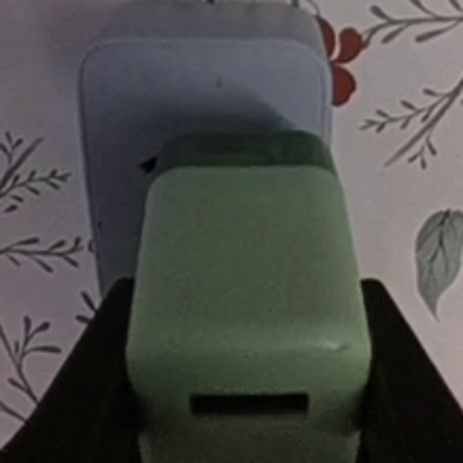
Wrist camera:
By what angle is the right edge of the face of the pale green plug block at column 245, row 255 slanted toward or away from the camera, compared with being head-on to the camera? Toward the camera by 4 degrees.
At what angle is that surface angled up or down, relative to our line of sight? Up by 49 degrees.
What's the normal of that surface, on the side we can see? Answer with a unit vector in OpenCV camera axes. (-0.05, -0.77, -0.63)
